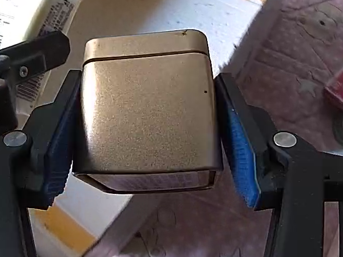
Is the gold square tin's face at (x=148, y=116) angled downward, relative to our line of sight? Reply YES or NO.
NO
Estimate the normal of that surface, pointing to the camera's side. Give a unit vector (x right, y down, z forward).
(-0.07, -0.23, -0.97)
